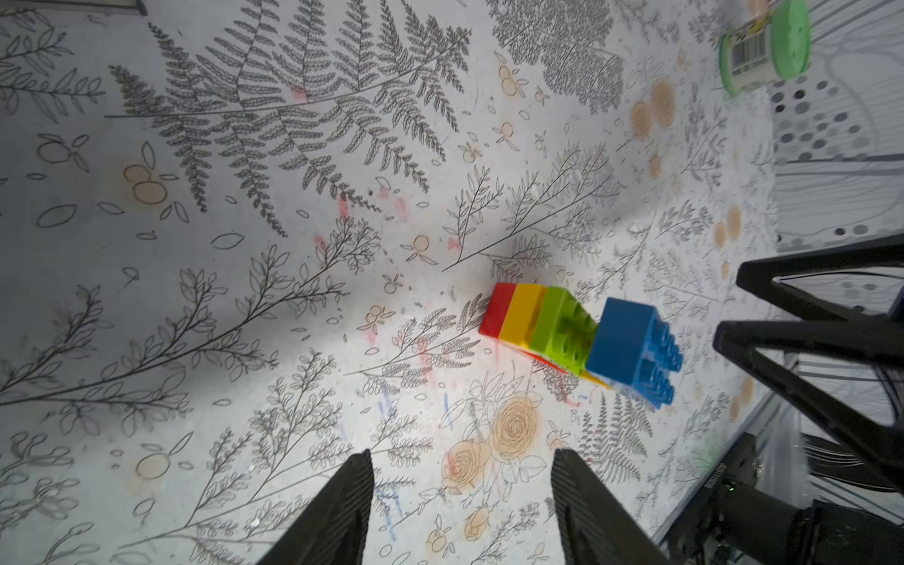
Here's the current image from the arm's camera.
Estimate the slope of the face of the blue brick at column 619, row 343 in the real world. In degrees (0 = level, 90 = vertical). 73 degrees
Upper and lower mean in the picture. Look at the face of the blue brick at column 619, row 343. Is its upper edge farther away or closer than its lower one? farther away
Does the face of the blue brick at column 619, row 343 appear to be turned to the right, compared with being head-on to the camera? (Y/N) N
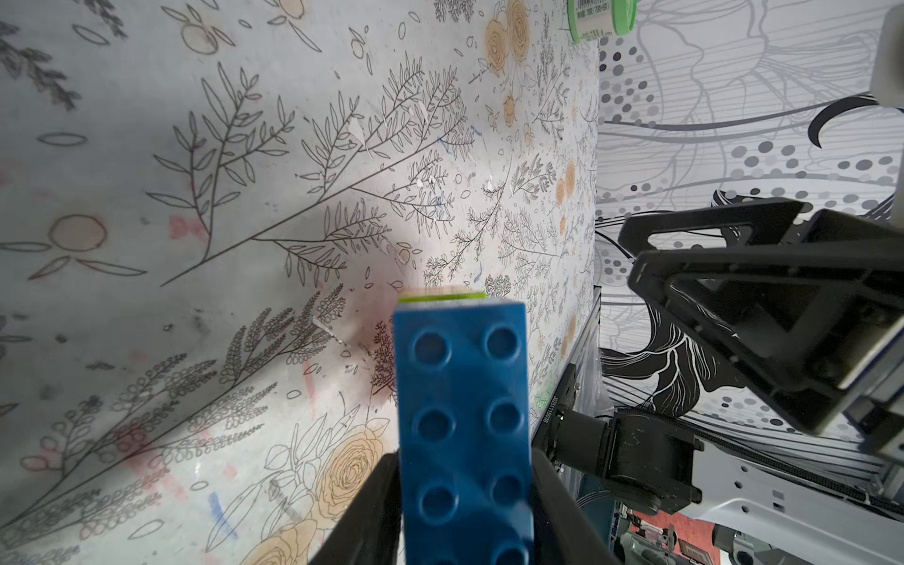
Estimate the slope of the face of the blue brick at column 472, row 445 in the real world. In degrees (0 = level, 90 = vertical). 51 degrees
